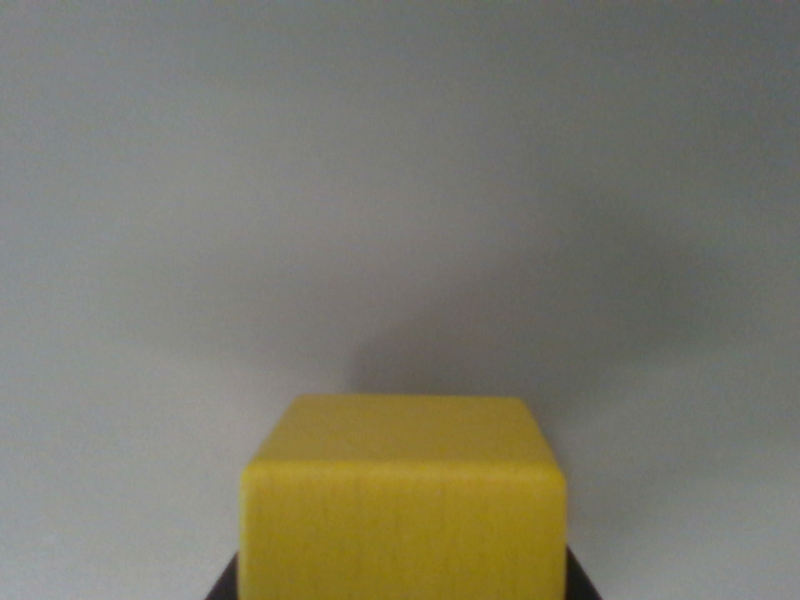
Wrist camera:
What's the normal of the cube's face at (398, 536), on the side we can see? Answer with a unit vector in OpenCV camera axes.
(-0.02, -0.04, -1.00)
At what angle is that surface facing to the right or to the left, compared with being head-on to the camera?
1 deg left.
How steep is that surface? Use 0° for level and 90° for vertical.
9 deg.
